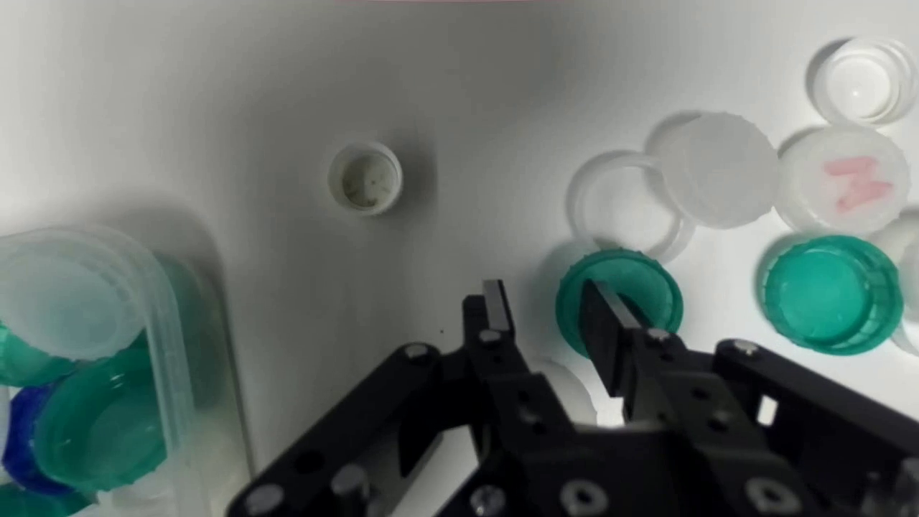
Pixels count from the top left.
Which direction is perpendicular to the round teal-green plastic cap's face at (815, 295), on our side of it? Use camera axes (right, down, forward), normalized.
x=0.00, y=-0.03, z=-1.00
